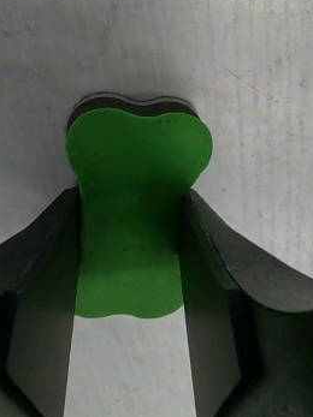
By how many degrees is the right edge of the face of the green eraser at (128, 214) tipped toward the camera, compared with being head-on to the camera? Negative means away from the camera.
-2
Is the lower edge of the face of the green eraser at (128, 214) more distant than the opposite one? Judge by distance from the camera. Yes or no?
yes
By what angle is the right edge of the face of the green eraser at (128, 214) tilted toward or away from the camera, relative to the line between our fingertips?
3° away
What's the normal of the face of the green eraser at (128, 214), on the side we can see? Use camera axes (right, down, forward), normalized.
(0.09, 0.51, -0.86)
